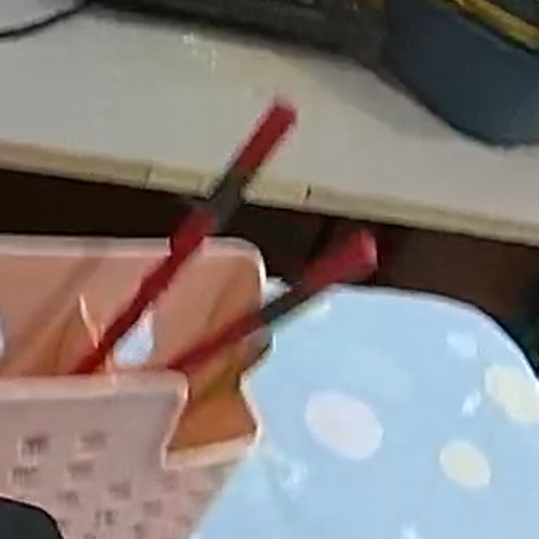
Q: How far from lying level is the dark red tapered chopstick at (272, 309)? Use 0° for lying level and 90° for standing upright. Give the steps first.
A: Ends: right (375, 241); left (167, 374)
Axis, left to right (right, down, forward): x=0.78, y=-0.49, z=-0.40
Up: x=0.35, y=-0.77, z=-0.53
Result: 59 degrees
